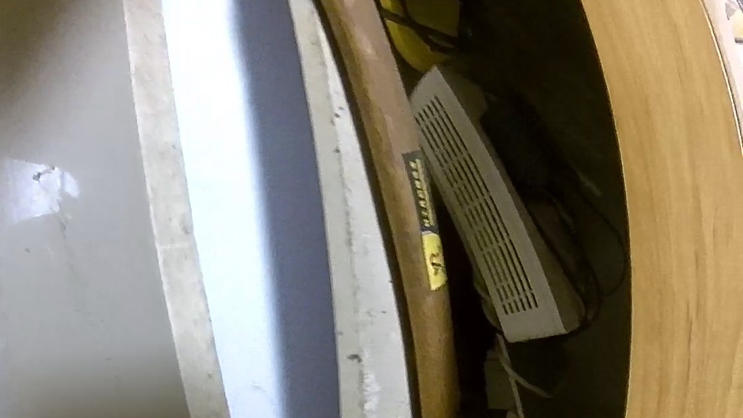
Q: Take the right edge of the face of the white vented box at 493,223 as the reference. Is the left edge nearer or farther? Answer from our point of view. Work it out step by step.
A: Normal (right, down, forward): (-0.69, 0.04, -0.72)
Result: Farther
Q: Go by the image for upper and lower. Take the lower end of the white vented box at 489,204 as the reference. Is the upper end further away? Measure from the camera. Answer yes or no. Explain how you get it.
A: Ends: upper 422,73; lower 539,342
Axis, lower to upper (right, down, forward): (-0.35, -0.89, 0.28)
Result: Yes
